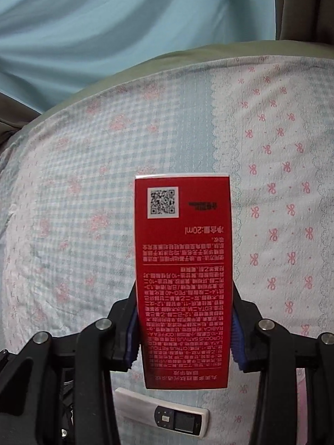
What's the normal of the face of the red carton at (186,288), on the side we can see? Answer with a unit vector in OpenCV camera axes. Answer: [-0.12, 0.02, -0.99]
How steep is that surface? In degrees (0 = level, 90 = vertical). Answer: 21°.
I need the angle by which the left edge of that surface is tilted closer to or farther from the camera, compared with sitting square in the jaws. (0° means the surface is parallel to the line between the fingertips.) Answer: 3° farther.
